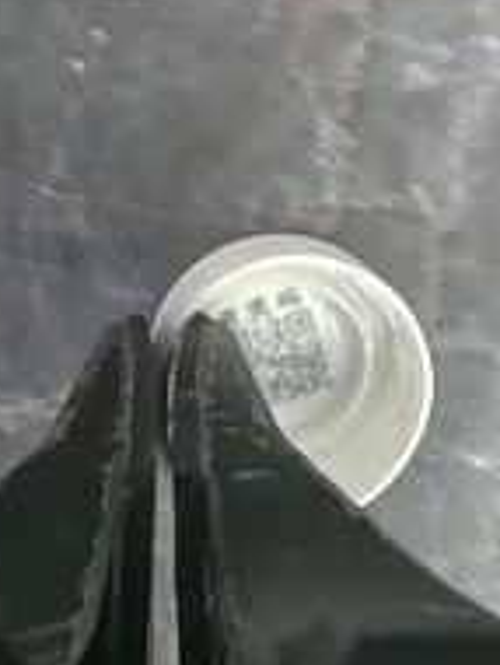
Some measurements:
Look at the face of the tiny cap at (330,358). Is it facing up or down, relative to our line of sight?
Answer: down
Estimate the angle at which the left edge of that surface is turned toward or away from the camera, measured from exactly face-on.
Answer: 7 degrees toward the camera
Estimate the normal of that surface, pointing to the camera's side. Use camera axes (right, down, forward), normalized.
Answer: (0.05, 0.31, -0.95)
